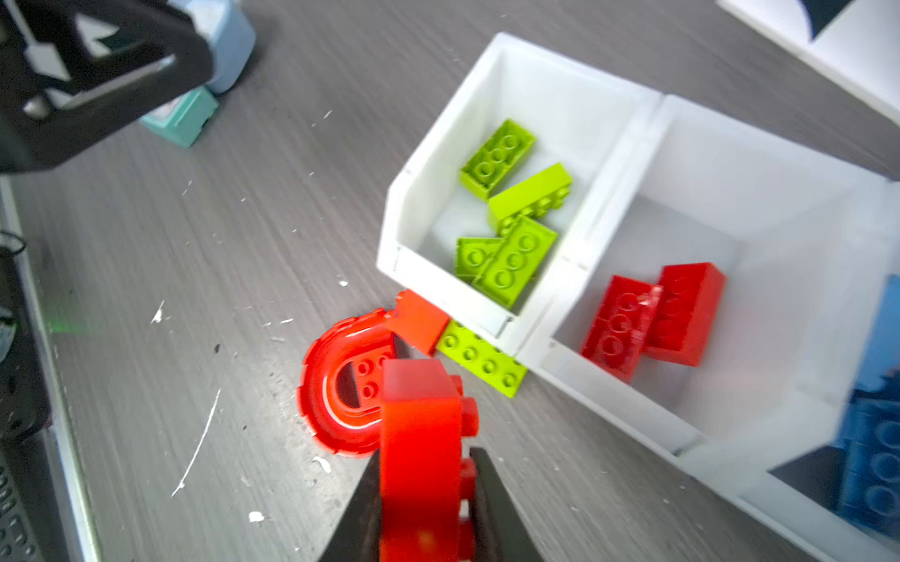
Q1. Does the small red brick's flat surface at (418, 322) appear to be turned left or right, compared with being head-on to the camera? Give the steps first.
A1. Normal (right, down, forward): x=-0.08, y=-0.28, z=-0.96
Result: left

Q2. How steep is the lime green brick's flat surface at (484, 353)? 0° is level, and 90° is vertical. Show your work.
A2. Normal (right, down, forward): x=-0.09, y=-0.24, z=-0.97
Up: x=-0.06, y=-0.29, z=-0.96
Result: 3°

